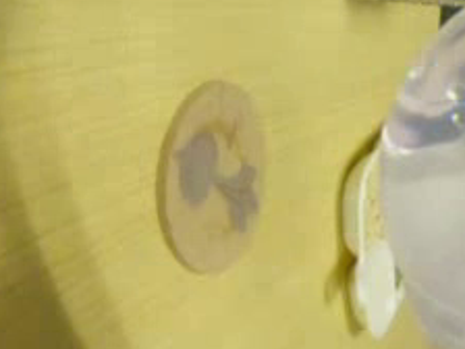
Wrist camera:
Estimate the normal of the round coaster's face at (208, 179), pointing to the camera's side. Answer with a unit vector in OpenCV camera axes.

x=0.89, y=0.07, z=-0.46

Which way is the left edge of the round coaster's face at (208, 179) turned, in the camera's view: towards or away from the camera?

Towards the camera.

